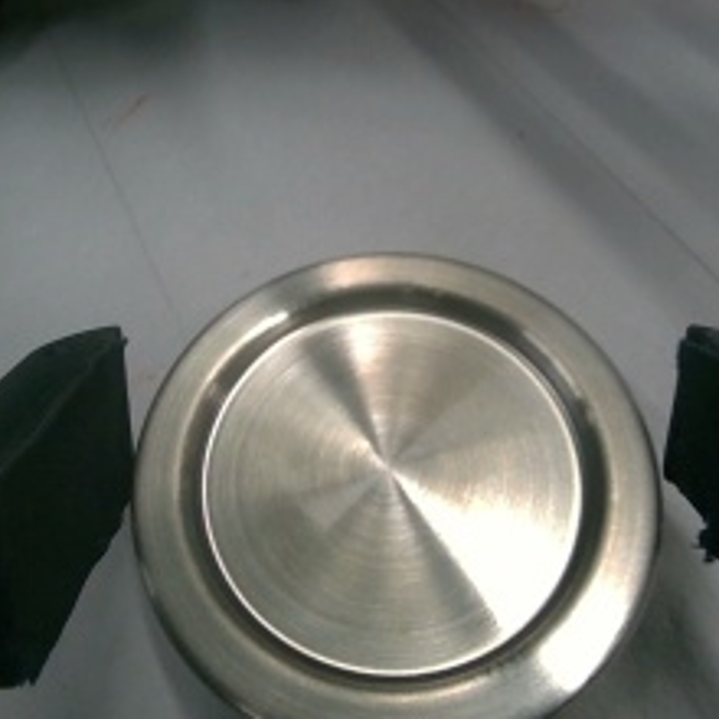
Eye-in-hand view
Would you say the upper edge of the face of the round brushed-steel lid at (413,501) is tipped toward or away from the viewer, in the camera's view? Away.
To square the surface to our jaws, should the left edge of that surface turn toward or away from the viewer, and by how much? Turn it 5° toward the viewer.
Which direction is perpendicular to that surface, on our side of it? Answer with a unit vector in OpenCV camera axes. x=-0.06, y=-0.49, z=-0.87
